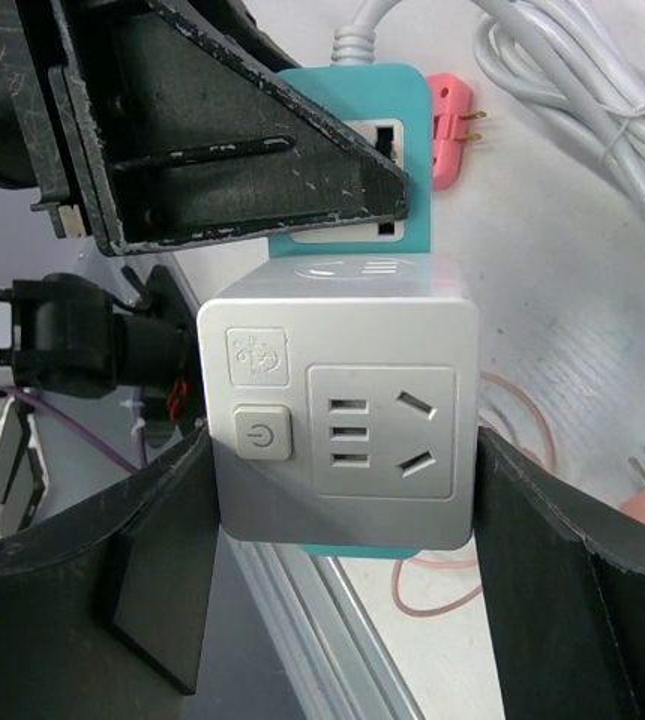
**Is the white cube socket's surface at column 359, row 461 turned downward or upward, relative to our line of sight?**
down

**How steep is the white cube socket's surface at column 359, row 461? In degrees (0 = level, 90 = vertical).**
42 deg

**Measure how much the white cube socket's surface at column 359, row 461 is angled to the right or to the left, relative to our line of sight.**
left by 7 deg

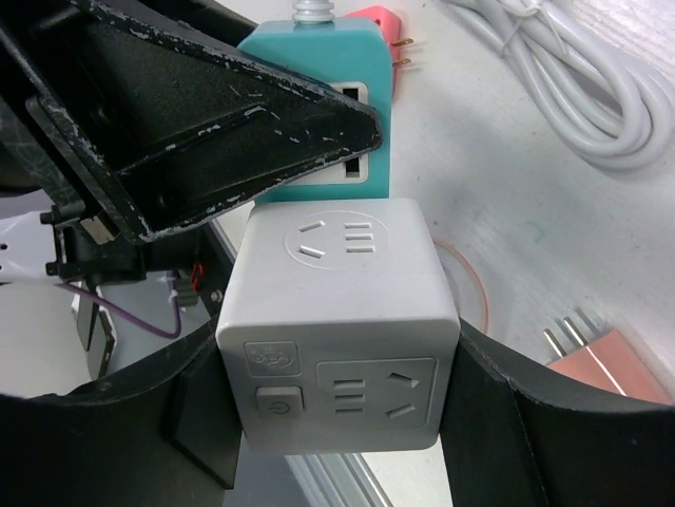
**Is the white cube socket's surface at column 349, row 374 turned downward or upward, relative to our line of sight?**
down

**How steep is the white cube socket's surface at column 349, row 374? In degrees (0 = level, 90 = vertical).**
50 deg

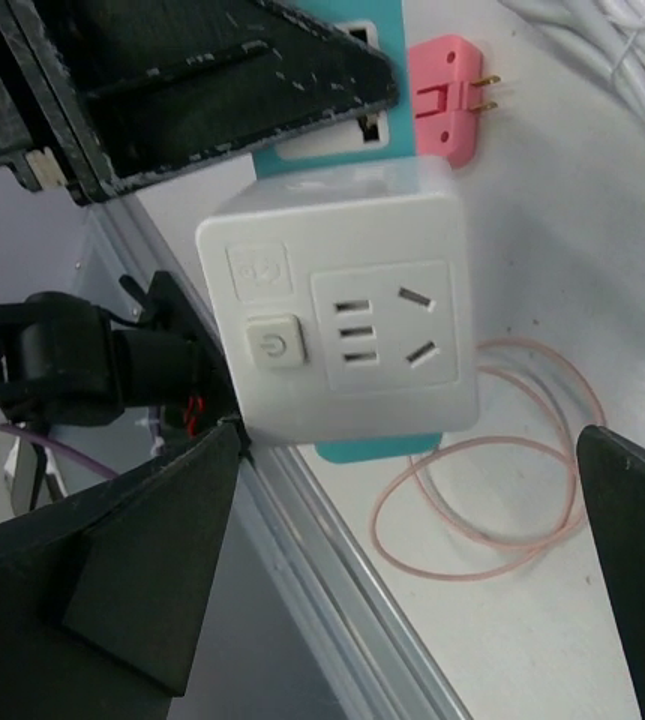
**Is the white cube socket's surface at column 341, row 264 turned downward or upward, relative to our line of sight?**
down

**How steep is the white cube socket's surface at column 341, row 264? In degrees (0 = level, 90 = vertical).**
45 deg

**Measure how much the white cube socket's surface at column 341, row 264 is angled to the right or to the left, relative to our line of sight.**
left by 8 deg

